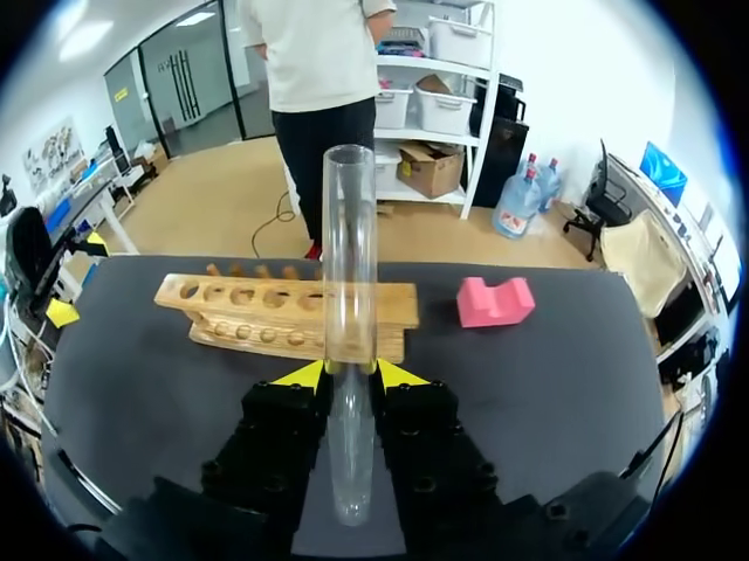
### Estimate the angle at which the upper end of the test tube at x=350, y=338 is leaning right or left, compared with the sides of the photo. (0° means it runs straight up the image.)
0 degrees

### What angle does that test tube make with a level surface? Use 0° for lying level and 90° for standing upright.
29 degrees

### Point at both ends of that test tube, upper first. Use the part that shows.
x=353, y=145 and x=351, y=525

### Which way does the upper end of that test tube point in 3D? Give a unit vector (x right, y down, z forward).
[0.00, -0.99, 0.15]

